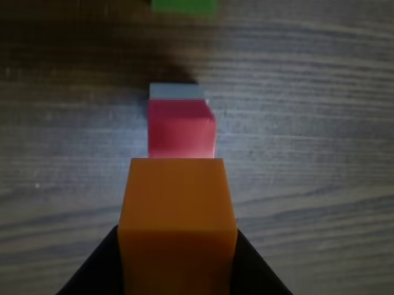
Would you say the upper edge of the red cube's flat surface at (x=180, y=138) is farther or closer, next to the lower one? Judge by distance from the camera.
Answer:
Closer
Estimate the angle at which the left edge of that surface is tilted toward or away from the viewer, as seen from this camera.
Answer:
Toward the viewer by 2 degrees
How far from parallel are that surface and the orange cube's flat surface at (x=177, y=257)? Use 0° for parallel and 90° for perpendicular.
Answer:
3 degrees
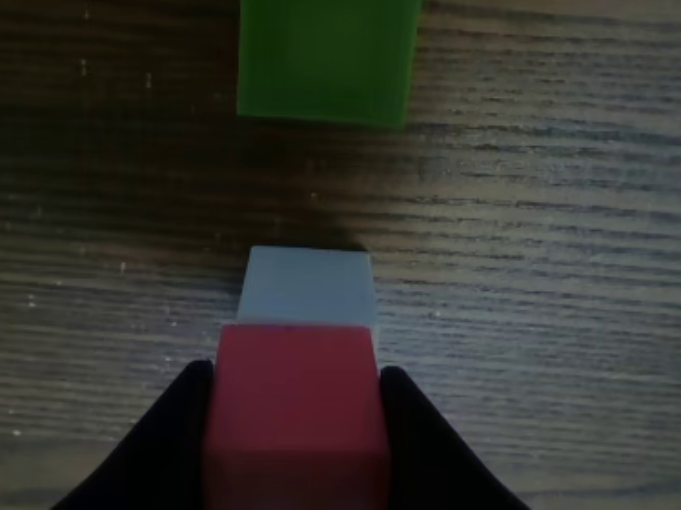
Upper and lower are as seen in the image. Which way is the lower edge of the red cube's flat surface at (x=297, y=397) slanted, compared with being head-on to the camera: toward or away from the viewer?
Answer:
Toward the viewer
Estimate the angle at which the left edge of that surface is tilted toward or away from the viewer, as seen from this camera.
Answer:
Toward the viewer by 4 degrees
